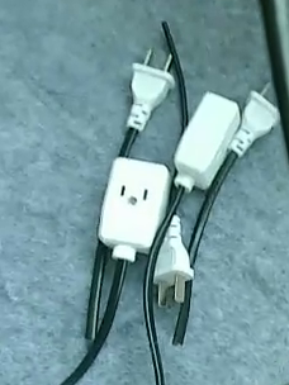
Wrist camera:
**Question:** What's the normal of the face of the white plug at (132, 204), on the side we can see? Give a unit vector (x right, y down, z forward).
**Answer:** x=-0.18, y=-0.39, z=-0.90

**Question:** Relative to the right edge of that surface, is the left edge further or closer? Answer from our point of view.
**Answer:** further

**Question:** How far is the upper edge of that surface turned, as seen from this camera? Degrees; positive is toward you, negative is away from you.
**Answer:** -22

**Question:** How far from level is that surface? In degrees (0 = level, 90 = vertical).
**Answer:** 1°

